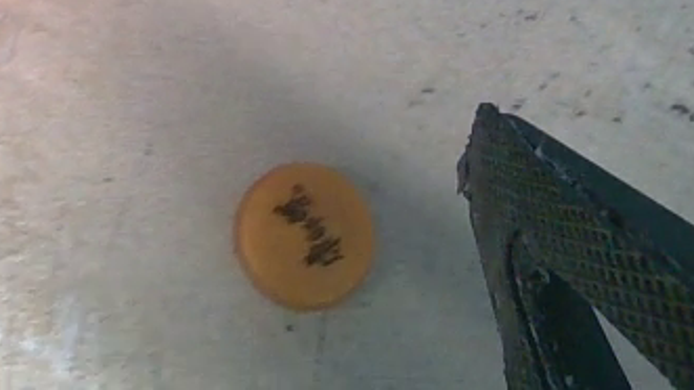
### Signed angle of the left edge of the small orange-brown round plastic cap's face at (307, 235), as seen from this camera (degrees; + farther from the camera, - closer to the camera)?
-7

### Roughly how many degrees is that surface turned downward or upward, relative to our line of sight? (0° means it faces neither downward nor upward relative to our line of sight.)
up by 7°

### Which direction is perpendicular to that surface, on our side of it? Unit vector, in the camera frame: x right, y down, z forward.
x=0.17, y=-0.16, z=-0.97

